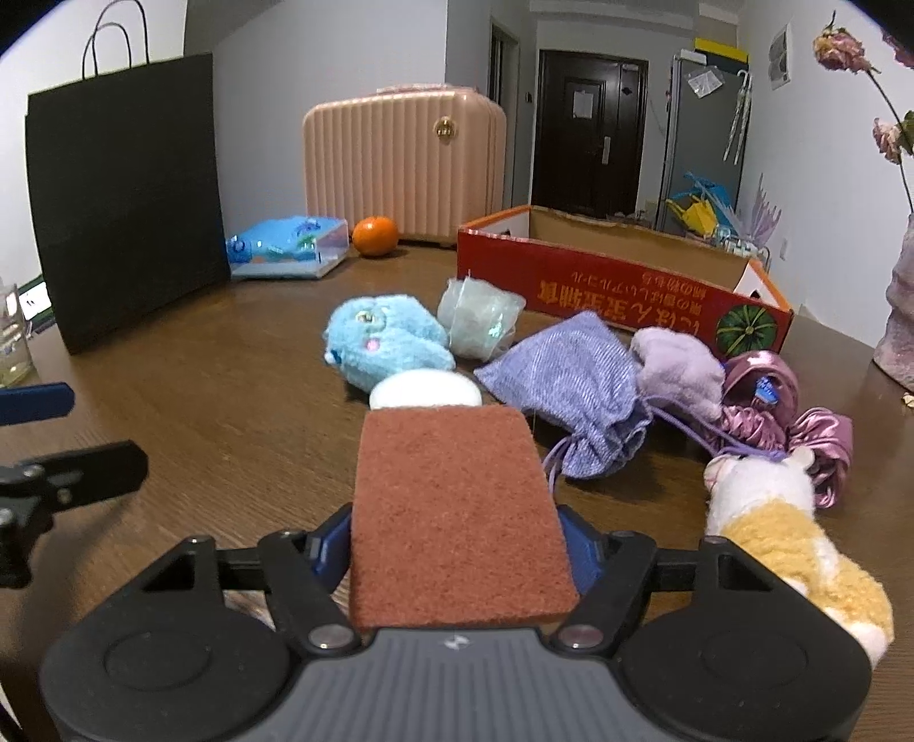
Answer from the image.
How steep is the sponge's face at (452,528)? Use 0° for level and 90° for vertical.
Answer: 3°.
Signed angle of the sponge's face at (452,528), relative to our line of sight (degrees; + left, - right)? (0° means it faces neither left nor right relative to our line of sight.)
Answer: -2
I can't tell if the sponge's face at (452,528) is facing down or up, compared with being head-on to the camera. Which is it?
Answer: Up.
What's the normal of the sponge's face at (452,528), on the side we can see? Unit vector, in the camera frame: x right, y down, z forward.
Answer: [0.04, -0.83, -0.55]
